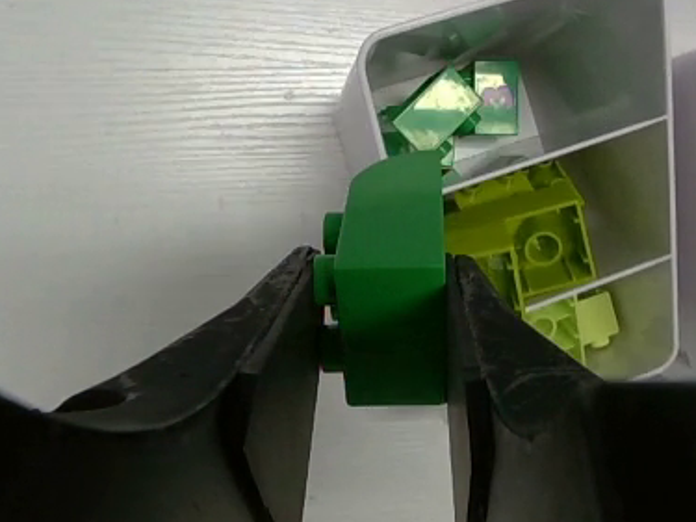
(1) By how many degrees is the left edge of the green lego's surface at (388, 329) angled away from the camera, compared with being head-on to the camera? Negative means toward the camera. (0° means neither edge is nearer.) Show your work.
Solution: Normal (right, down, forward): x=-0.08, y=0.46, z=-0.89
Result: 2
